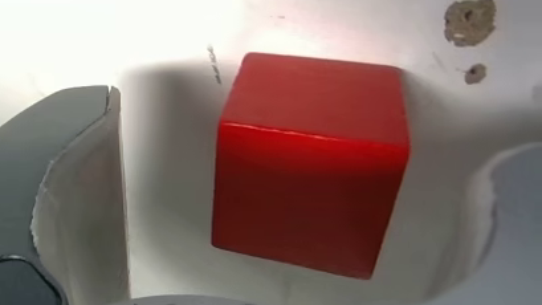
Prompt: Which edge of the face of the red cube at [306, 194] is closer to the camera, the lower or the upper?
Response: The upper edge.

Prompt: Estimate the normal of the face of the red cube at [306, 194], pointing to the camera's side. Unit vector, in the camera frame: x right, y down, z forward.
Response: [-0.12, 0.51, -0.85]

